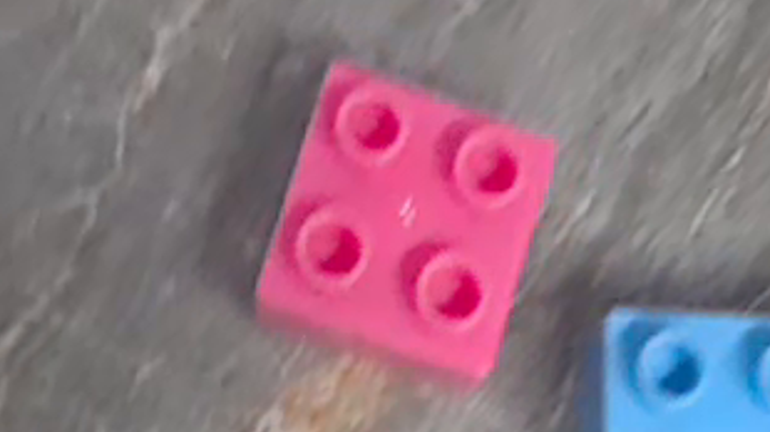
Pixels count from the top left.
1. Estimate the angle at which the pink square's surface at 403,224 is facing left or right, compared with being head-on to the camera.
Right by 6°
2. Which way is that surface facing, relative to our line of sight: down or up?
Up
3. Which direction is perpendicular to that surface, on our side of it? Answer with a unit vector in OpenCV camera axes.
(0.09, -0.26, -0.96)
